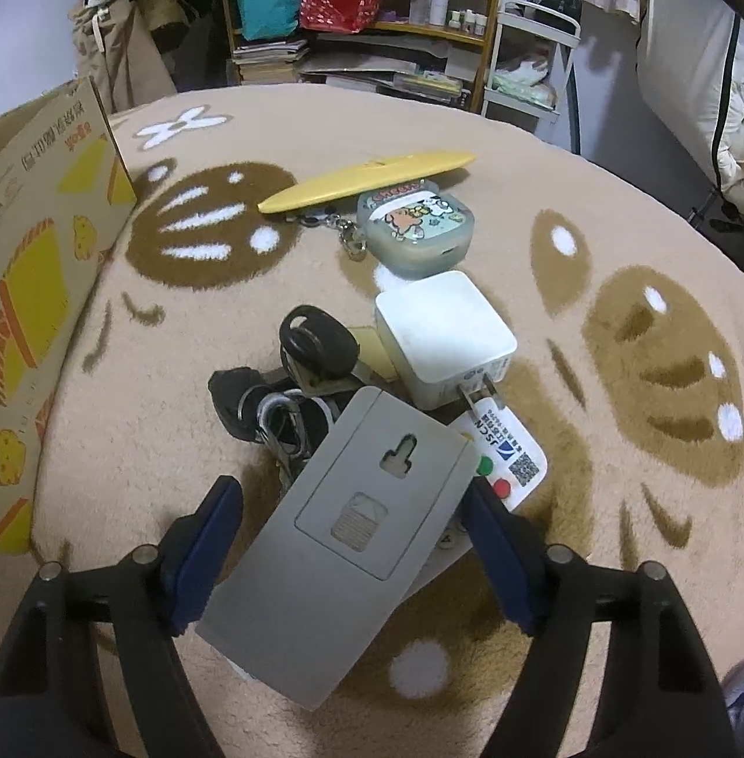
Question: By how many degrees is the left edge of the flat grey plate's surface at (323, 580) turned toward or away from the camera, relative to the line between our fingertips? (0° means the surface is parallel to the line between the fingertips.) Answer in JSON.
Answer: {"direction": "away", "degrees": 1}

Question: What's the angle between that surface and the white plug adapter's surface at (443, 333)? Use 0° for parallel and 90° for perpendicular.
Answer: 5 degrees

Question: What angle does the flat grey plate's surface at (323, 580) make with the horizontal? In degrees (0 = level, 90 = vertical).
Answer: 7 degrees

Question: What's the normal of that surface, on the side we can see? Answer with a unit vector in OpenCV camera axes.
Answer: x=0.04, y=-0.51, z=-0.86

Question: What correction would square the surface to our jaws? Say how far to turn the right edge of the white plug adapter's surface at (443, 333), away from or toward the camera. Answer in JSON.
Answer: {"turn": "away", "degrees": 6}

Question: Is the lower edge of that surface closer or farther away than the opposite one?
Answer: closer

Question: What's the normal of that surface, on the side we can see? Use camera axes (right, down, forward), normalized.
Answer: x=-0.05, y=-0.50, z=-0.86

